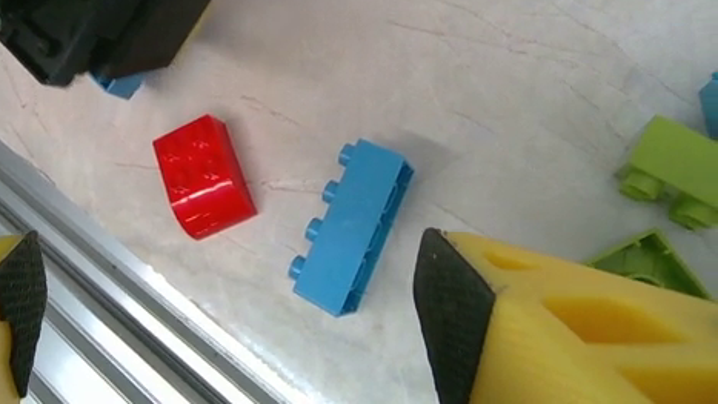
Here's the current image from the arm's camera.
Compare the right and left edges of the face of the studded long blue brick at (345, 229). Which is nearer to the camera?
the right edge
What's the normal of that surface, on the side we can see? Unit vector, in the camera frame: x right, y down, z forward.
x=-0.18, y=-0.09, z=-0.98
